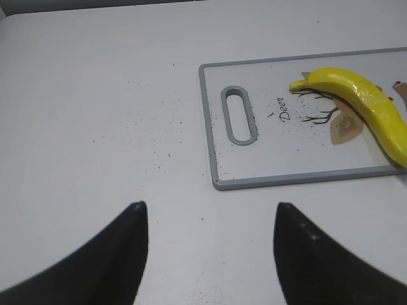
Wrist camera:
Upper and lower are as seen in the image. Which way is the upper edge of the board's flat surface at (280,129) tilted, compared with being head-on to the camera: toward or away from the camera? Away.
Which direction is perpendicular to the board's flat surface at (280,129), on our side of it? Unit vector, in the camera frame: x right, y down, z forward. (-0.03, -0.58, -0.82)
